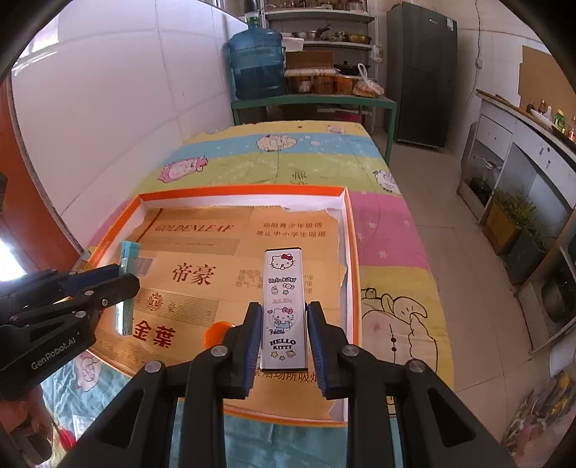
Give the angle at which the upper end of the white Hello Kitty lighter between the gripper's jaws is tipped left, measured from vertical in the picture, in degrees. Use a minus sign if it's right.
1

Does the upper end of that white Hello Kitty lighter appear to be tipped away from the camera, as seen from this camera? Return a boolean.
True

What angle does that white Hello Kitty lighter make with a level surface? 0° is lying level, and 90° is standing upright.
7°

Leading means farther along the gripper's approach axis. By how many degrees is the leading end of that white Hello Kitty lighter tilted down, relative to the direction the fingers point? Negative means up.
-40

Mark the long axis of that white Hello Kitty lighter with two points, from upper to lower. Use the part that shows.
(282, 247) and (284, 372)

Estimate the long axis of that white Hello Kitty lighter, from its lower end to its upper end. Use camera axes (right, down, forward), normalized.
[-0.03, -0.77, 0.64]

